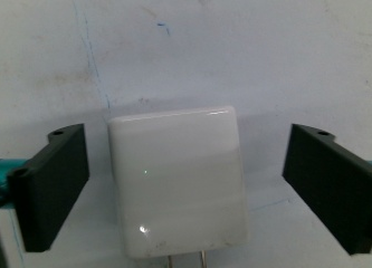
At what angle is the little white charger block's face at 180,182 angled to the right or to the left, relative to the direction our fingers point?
right by 1 degree
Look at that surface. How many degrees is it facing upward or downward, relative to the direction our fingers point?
up by 21 degrees
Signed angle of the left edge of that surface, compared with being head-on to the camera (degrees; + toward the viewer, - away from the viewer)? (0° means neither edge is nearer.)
5
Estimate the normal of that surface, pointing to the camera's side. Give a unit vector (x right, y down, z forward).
x=0.10, y=-0.05, z=-0.99
